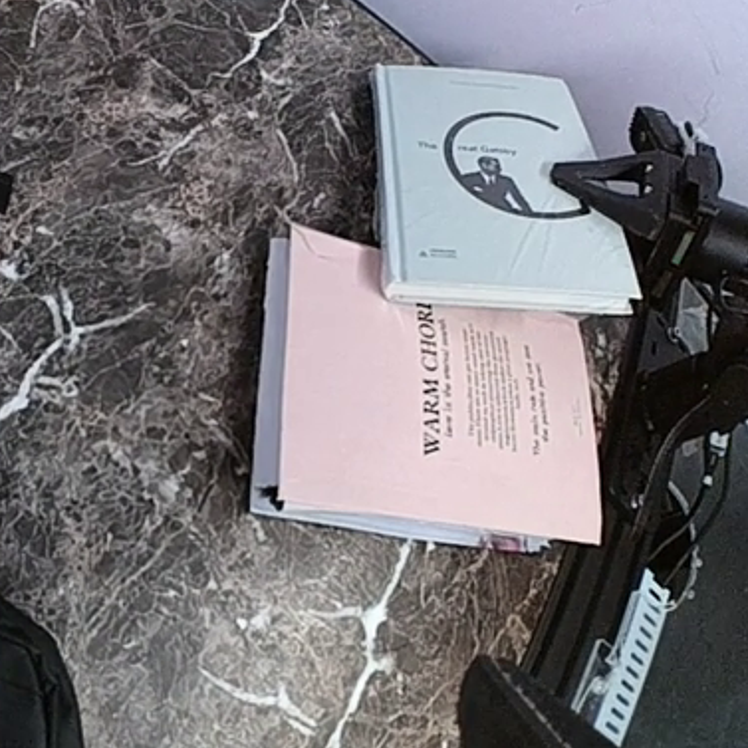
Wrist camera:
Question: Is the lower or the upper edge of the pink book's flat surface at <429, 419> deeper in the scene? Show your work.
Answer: Normal (right, down, forward): [0.52, -0.38, -0.76]
Result: the upper edge

